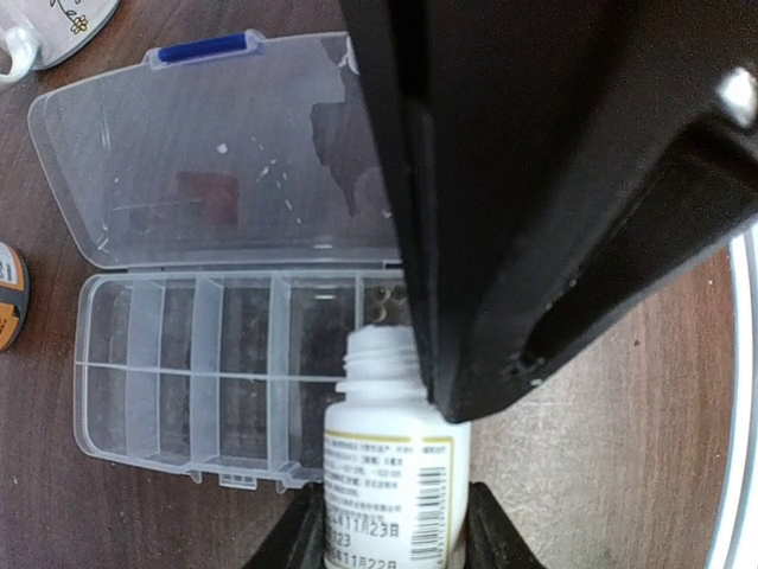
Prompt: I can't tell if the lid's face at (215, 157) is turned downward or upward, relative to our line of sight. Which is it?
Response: downward

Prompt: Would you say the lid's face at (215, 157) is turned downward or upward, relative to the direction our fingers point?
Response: downward

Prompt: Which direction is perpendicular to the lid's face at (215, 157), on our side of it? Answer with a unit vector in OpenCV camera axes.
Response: [0.12, 0.77, -0.62]

